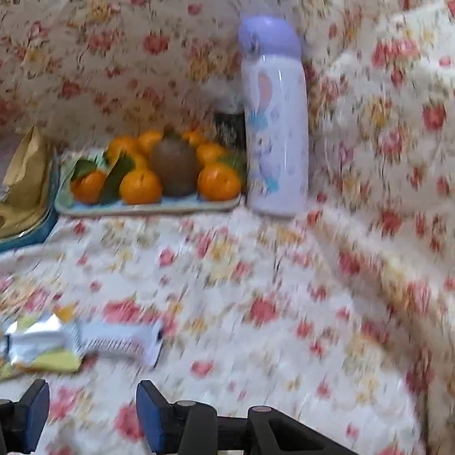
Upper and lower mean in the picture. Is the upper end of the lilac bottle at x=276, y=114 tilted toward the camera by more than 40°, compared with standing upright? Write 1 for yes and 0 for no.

0

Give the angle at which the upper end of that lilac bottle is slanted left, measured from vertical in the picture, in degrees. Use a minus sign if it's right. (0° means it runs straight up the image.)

3

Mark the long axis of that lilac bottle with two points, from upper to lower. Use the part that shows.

x=265, y=15 and x=274, y=215

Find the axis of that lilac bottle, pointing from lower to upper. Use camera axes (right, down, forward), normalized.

[0.05, -0.95, -0.30]

